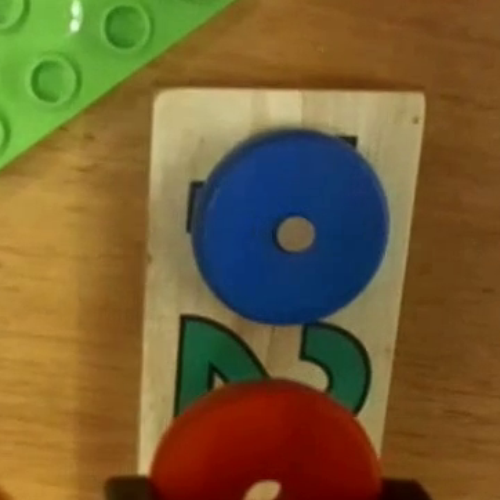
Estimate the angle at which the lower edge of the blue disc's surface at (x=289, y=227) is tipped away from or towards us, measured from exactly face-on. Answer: 14° away.
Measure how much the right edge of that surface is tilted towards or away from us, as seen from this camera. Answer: 14° away.
